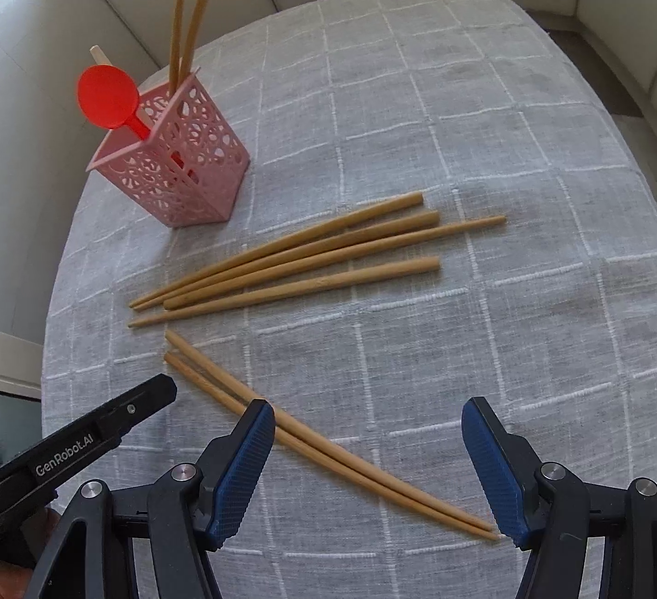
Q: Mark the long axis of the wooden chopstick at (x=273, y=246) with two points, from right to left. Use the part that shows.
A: (x=423, y=198) and (x=129, y=306)
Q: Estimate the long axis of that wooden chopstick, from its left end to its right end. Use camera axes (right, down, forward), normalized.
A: (0.93, -0.28, -0.23)
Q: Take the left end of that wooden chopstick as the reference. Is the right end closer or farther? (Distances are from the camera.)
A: closer
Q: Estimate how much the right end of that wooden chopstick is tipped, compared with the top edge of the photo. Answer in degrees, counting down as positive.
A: -20
